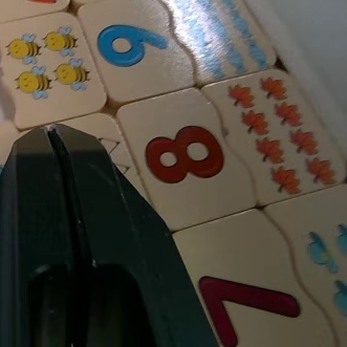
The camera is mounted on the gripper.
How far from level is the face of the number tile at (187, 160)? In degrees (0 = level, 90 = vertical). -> 1°.
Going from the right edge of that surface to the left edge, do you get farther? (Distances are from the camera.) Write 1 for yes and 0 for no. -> 0
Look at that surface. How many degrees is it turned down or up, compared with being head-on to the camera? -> Up by 19°.
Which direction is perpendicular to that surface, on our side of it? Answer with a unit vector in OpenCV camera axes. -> [0.34, -0.27, -0.90]
